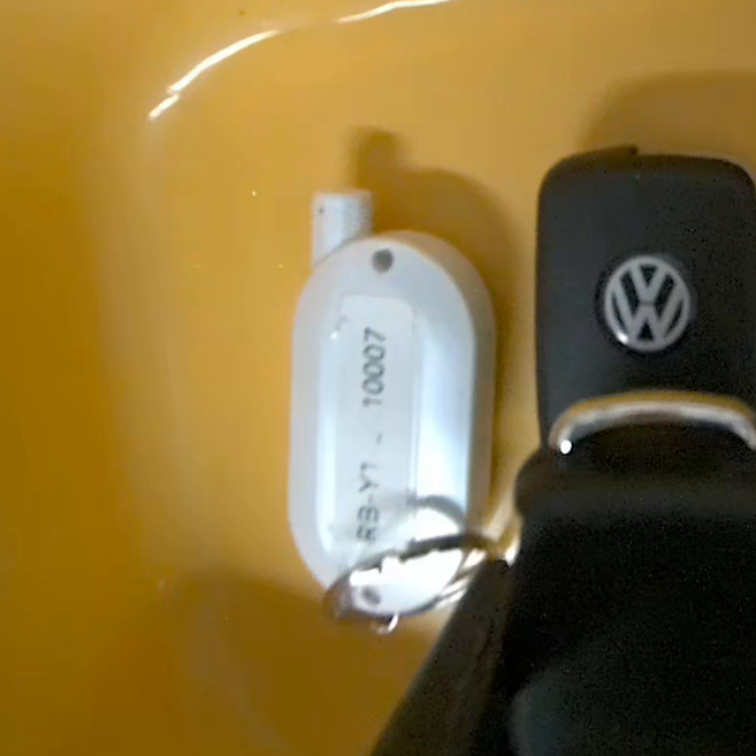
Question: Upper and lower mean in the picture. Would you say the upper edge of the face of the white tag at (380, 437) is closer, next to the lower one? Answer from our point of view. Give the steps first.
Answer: Normal (right, down, forward): [-0.41, 0.29, -0.87]
Result: yes

